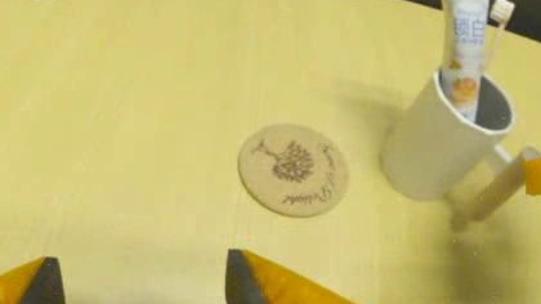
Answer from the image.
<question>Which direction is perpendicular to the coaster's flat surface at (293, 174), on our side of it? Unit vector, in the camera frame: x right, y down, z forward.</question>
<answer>[0.27, -0.54, -0.79]</answer>
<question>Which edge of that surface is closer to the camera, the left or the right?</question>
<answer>left</answer>
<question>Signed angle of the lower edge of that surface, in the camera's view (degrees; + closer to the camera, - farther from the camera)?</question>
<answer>31</answer>
